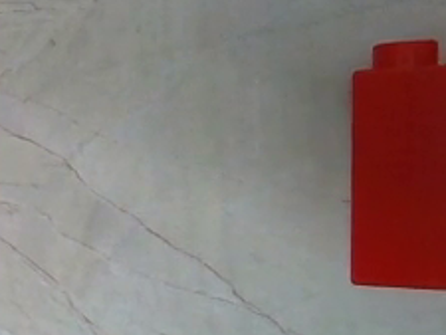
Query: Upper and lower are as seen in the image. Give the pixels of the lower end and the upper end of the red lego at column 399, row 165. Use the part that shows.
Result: column 397, row 287 and column 400, row 41
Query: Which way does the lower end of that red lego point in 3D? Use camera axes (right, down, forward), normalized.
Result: [0.01, 1.00, 0.04]
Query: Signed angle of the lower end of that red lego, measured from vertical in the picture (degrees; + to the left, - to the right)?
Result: 1
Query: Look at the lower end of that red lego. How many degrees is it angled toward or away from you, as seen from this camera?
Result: 2° away
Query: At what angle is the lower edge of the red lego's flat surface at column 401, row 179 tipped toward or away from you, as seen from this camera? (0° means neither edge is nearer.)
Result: 3° away
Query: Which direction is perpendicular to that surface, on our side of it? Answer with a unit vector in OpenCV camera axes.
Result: [-0.10, 0.04, -0.99]
